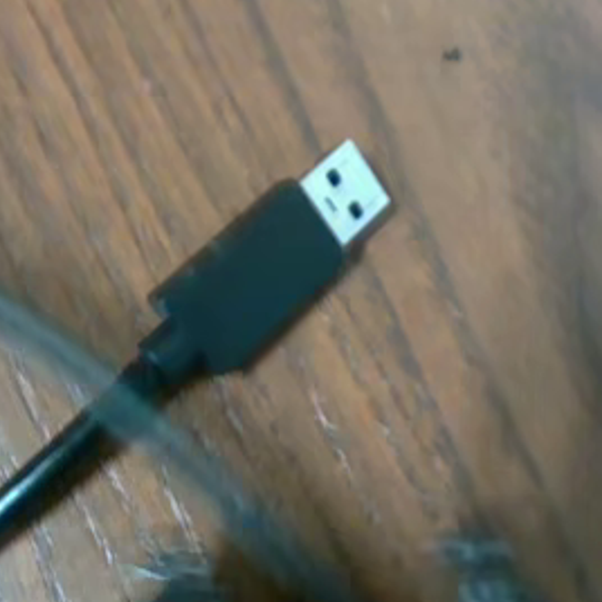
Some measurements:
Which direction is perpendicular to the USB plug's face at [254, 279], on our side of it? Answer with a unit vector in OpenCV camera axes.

[0.25, -0.19, -0.95]

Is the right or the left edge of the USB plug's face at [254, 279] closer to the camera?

left

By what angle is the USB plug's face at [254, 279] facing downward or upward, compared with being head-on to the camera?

up by 13 degrees

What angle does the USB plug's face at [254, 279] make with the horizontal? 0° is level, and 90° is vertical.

8 degrees

